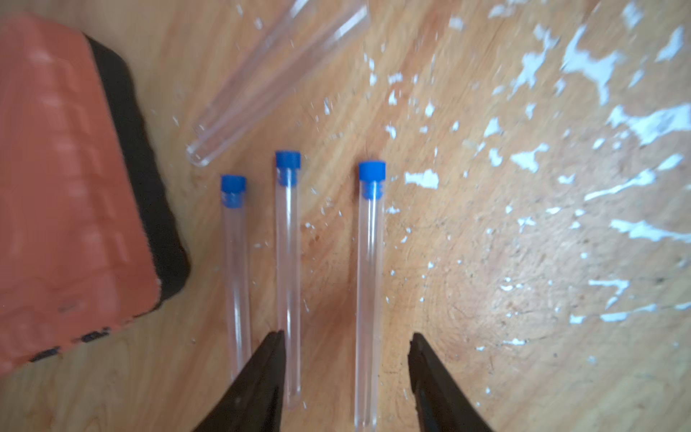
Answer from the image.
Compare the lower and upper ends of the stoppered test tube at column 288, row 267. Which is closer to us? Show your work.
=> Ends: upper column 284, row 150; lower column 294, row 407
Axis, lower to upper (right, down, forward): [-0.02, -0.99, -0.12]
Result: Upper.
